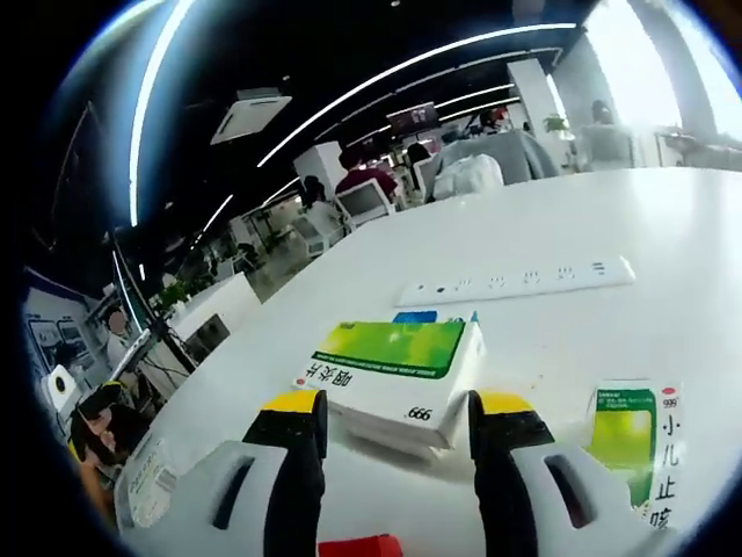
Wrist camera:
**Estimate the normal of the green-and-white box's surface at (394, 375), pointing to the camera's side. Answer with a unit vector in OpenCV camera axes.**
(-0.42, -0.82, -0.38)

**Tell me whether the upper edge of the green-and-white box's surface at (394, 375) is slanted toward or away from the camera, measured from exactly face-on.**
Away.

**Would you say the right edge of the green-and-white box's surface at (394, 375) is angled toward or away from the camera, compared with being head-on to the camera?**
Toward.

